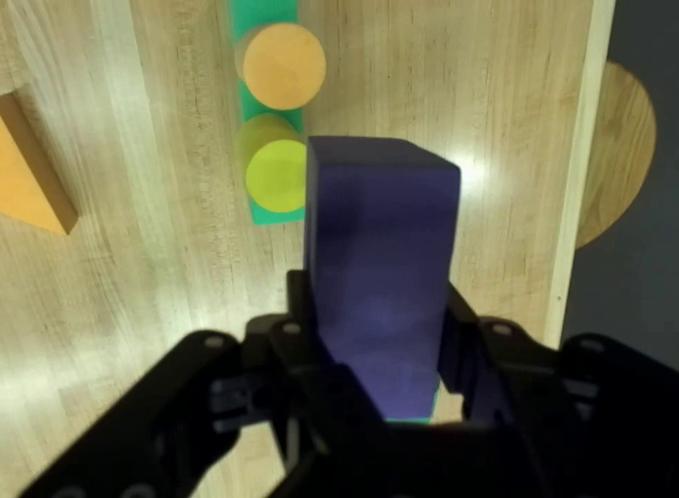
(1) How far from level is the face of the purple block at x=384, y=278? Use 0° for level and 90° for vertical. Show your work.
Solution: Normal (right, down, forward): (0.13, 0.23, -0.96)
Up: (0.24, 0.40, -0.88)
Result: 13 deg
